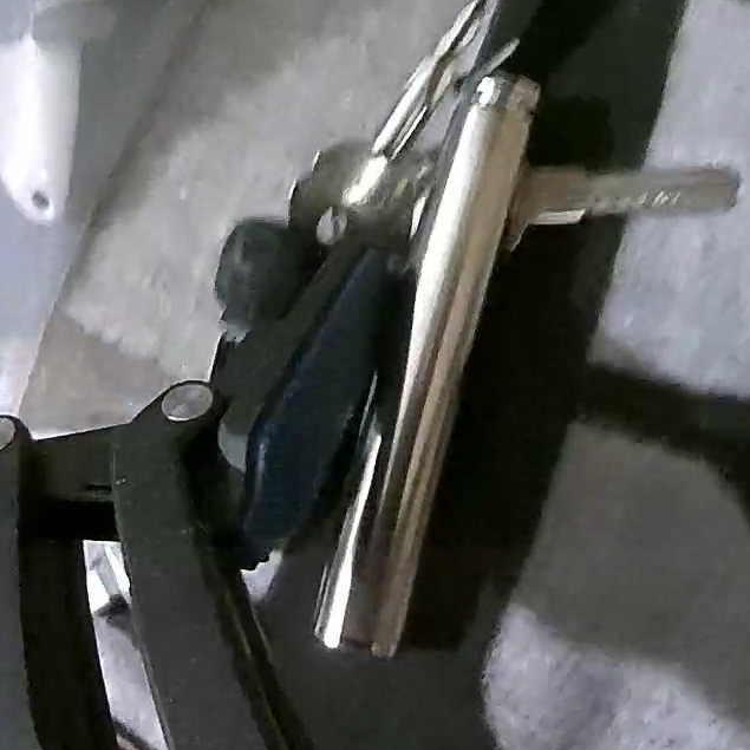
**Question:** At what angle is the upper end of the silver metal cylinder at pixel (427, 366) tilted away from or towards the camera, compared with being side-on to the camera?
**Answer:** 6 degrees away.

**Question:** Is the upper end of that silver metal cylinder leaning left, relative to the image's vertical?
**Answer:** No.

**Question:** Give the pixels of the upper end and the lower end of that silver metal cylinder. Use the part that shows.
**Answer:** (512, 75) and (356, 654)

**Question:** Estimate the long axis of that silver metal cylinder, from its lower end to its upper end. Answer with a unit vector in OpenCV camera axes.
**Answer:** [0.29, -0.96, 0.06]

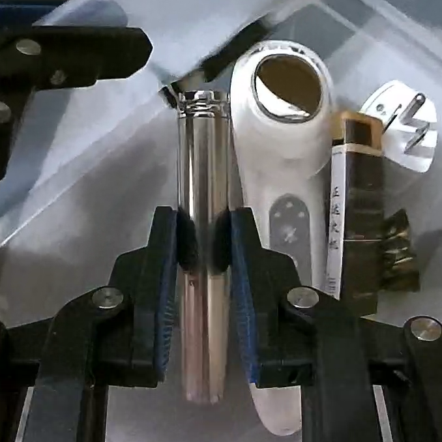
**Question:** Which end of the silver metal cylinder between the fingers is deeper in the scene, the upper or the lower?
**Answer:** Lower.

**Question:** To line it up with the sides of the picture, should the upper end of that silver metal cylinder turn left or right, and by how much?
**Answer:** Turn it 1 degree right.

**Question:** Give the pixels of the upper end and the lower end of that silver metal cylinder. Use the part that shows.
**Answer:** (203, 90) and (206, 403)

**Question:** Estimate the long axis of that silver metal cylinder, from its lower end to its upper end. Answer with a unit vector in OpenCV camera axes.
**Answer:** [-0.01, -0.99, -0.12]

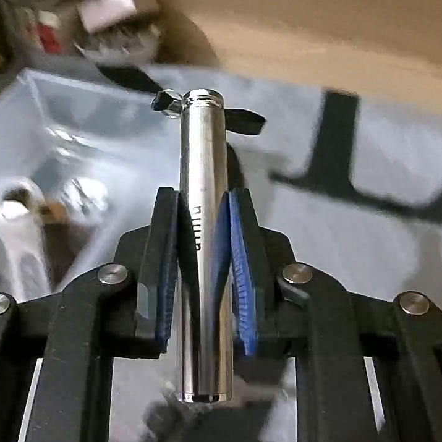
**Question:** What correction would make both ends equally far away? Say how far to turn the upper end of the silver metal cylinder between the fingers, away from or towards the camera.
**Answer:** Turn it 15 degrees towards the camera.

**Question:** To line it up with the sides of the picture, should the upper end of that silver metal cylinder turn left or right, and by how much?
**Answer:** Turn it 1 degree right.

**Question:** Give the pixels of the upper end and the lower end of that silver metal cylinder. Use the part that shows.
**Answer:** (202, 89) and (206, 402)

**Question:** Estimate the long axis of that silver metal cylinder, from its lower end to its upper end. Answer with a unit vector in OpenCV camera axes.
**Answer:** [-0.03, -0.96, 0.28]

